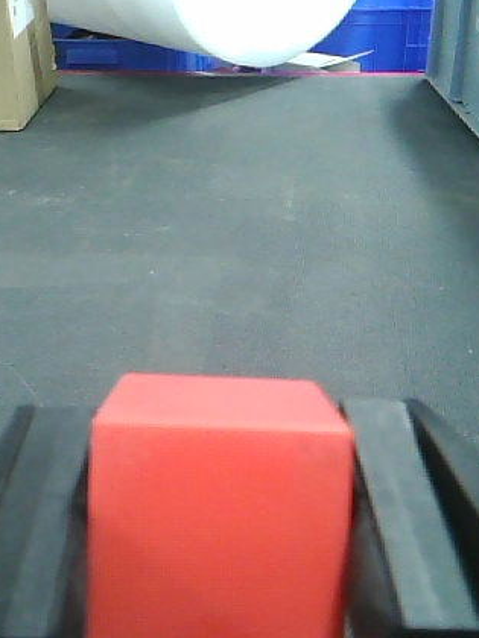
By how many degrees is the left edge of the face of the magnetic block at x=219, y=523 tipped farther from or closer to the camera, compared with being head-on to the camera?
closer to the camera by 1°
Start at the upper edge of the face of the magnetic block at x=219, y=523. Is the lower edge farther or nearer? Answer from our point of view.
farther
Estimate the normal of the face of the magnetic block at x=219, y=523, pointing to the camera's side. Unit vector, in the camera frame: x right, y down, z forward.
(0.04, 0.22, -0.98)
